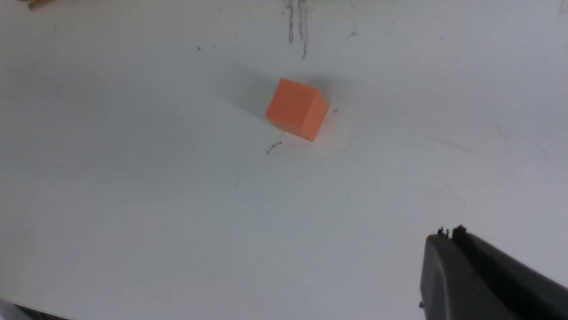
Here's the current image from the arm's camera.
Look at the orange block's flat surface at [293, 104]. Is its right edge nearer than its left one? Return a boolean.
true
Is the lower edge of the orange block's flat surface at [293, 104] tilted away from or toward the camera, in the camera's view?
toward the camera
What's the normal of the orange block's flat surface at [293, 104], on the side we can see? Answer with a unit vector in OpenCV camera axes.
[-0.32, -0.18, -0.93]
